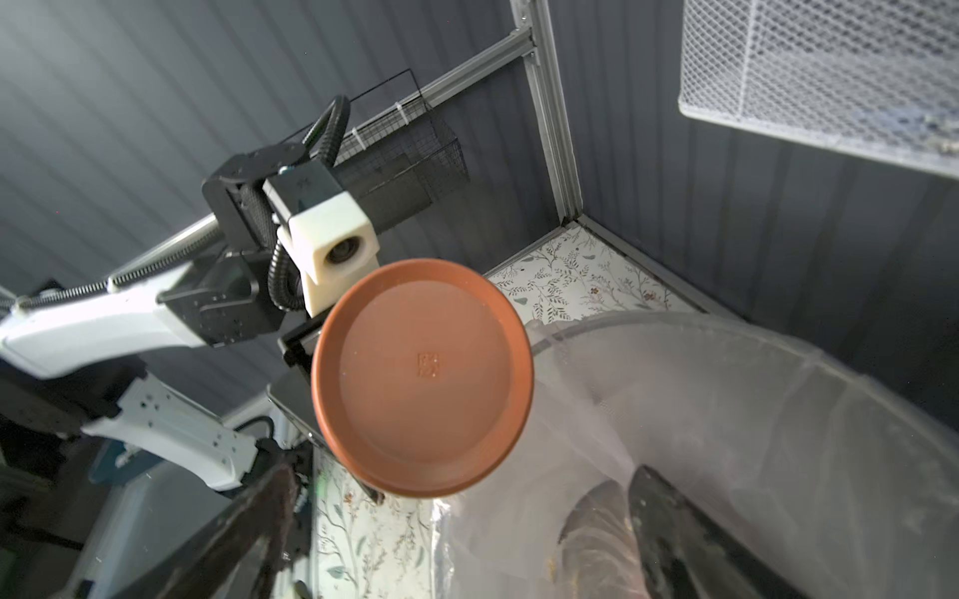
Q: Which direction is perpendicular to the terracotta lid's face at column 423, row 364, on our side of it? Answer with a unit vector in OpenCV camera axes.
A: x=0.13, y=-0.35, z=-0.93
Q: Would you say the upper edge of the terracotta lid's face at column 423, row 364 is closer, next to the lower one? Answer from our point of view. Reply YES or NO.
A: NO
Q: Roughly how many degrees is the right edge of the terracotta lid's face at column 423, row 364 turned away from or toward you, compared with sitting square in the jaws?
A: Away from me by 6 degrees.
